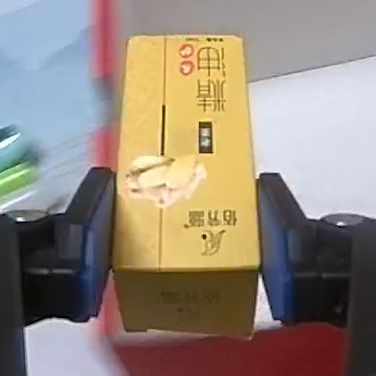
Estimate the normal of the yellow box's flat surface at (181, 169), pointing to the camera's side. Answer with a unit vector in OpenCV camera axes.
(0.01, -0.60, -0.80)
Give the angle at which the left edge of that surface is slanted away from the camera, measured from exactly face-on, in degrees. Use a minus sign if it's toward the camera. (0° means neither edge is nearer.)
0
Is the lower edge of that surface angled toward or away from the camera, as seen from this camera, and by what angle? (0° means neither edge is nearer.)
toward the camera by 38°
